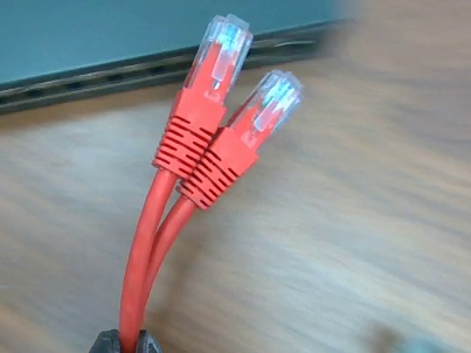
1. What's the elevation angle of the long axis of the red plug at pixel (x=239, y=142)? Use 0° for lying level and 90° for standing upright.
6°
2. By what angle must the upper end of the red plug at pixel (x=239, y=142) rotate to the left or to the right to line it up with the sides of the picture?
Turn it to the left by 38°
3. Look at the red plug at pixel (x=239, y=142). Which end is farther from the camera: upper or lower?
The upper end
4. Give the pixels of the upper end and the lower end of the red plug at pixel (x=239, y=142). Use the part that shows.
(x=291, y=74) and (x=193, y=202)
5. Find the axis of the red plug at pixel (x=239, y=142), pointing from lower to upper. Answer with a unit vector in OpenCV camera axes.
[0.61, -0.79, 0.08]
